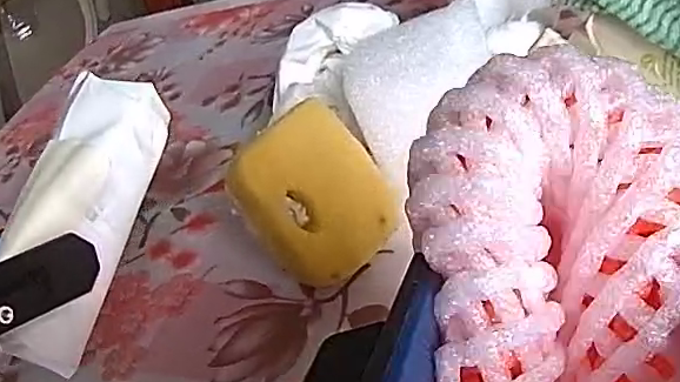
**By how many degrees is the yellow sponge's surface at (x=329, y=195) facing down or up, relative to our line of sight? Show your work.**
Normal (right, down, forward): (0.42, 0.04, -0.91)
Result: 3 deg down

